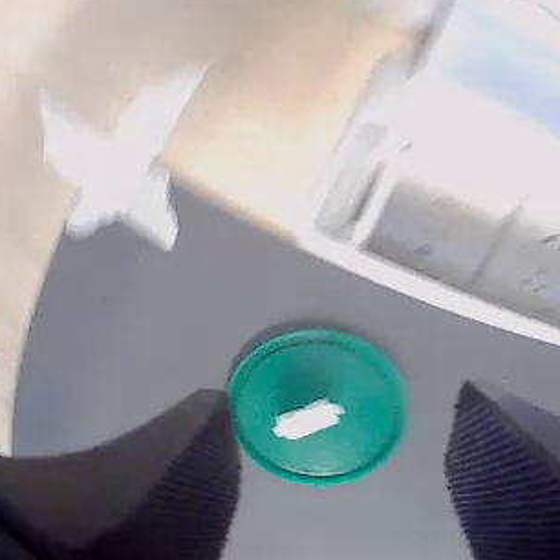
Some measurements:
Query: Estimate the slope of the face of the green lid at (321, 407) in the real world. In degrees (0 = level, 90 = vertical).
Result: 0°
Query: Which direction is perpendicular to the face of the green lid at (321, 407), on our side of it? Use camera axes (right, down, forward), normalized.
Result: [-0.04, -0.11, -0.99]
